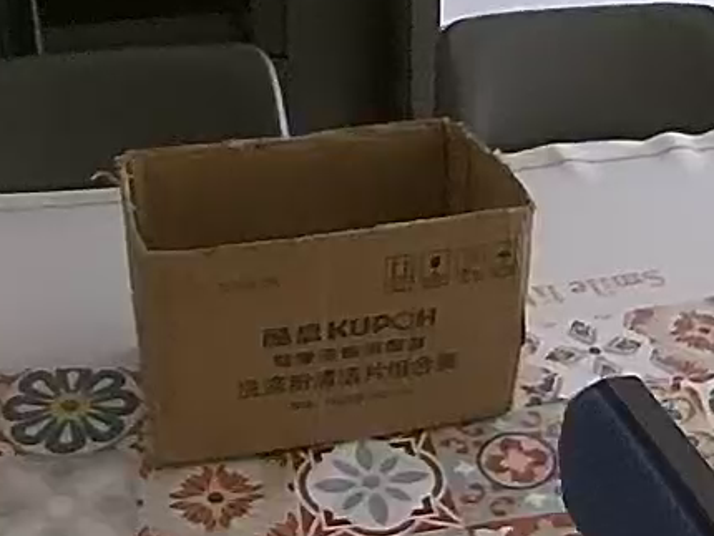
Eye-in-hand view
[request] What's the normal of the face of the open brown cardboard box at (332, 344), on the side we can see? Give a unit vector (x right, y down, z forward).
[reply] x=0.25, y=0.50, z=-0.83
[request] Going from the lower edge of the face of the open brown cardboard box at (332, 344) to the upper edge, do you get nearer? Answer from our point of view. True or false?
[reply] true
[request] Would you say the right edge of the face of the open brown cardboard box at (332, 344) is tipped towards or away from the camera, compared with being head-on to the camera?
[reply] away
